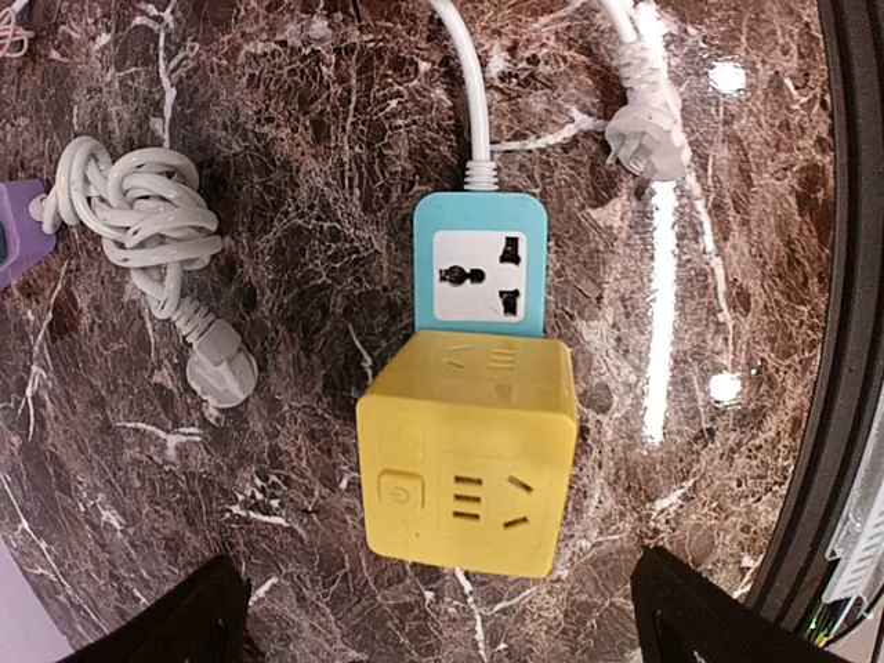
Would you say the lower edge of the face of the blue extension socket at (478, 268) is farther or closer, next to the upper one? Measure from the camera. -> farther
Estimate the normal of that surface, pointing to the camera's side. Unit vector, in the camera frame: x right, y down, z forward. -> [-0.09, 0.28, -0.95]
